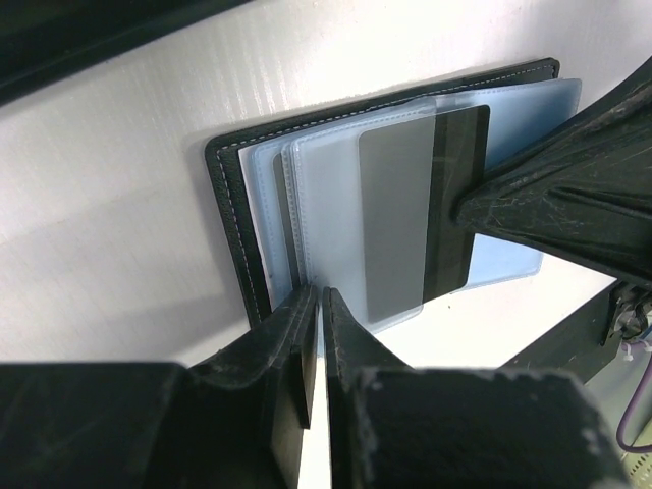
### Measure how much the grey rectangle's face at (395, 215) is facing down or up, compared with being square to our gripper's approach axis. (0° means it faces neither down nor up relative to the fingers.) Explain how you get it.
Normal (right, down, forward): [0.43, 0.44, -0.79]
Fingers: [0.02, -0.77, 0.64]
Result: 21° up.

